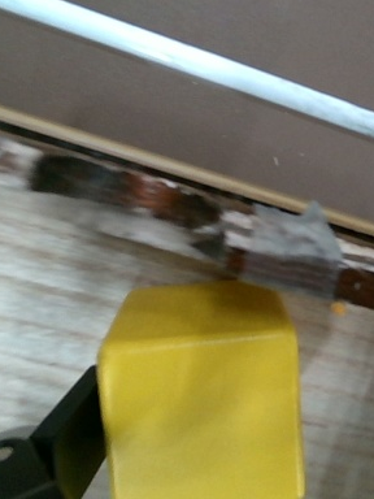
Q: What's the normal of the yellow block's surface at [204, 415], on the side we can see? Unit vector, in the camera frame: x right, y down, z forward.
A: [-0.06, 0.19, -0.98]
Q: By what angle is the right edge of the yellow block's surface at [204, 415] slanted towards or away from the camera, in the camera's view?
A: Towards the camera by 1 degree.
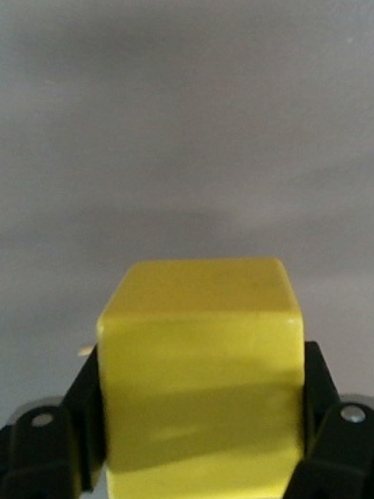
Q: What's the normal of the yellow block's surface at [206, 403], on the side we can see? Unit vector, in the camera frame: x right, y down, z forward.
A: [-0.09, 0.20, -0.98]
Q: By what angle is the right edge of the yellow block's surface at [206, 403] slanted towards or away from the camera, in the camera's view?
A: Towards the camera by 3 degrees.
